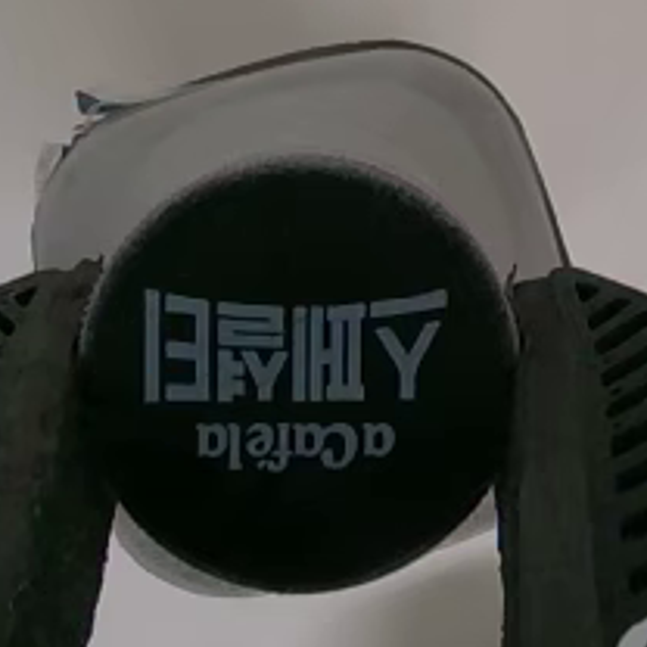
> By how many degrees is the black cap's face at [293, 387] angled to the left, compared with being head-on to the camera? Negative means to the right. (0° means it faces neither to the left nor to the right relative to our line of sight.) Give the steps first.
Normal (right, down, forward): x=-0.04, y=0.16, z=-0.99
Result: 4
